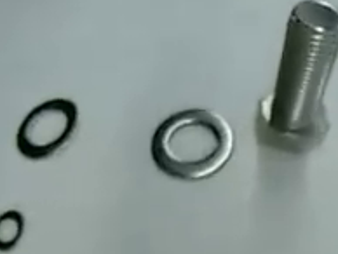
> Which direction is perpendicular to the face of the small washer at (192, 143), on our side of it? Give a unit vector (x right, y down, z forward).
(-0.14, -0.58, -0.80)
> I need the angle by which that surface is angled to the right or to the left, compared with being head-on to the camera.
left by 6°
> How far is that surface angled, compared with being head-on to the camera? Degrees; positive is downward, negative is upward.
-33
